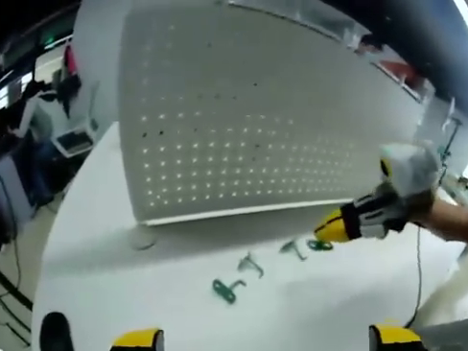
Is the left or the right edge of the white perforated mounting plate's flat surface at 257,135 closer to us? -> Left
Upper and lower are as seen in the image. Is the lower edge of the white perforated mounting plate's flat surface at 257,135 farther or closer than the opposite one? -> Farther
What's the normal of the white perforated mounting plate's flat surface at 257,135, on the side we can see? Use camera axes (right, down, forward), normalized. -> (0.30, 0.52, -0.80)
